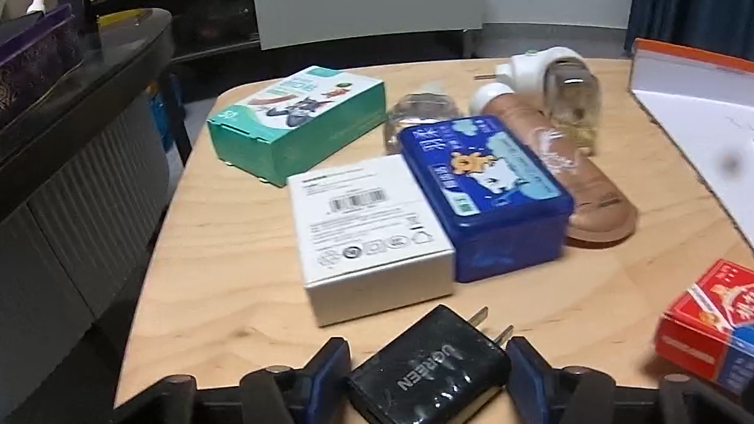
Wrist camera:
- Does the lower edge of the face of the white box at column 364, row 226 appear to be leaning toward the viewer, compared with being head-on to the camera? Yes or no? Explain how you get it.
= Normal (right, down, forward): x=-0.10, y=-0.78, z=-0.62
Result: yes
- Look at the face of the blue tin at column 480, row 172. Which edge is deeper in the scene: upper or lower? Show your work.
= Normal (right, down, forward): x=-0.09, y=-0.78, z=-0.62
Result: upper
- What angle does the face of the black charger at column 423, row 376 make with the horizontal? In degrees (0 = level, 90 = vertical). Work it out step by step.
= Normal (right, down, forward): x=-0.04, y=-0.72, z=-0.69
Up: x=-0.08, y=-0.78, z=-0.62
Result: 6 degrees
